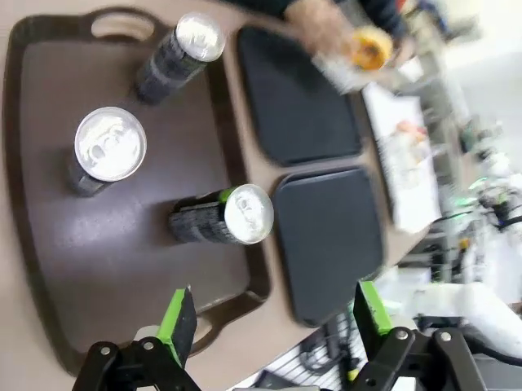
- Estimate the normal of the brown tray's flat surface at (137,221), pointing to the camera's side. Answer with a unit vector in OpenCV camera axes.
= [0.65, -0.11, -0.75]
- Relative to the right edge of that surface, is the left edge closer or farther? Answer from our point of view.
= Closer
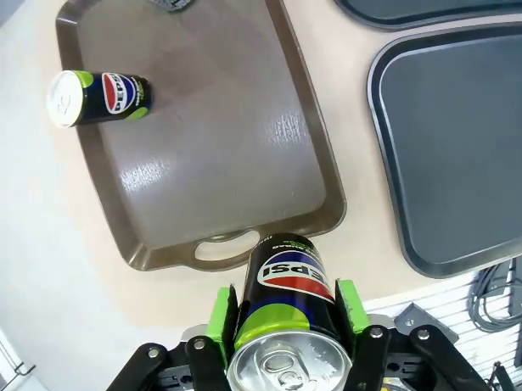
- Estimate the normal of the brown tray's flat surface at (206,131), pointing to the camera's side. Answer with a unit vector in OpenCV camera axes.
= [-0.21, 0.26, -0.94]
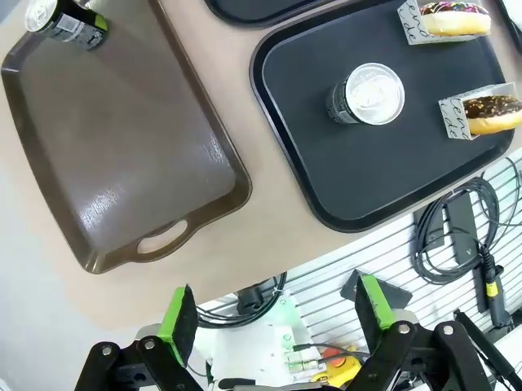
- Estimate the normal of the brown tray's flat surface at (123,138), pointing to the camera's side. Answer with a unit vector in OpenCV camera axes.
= [-0.05, 0.23, -0.97]
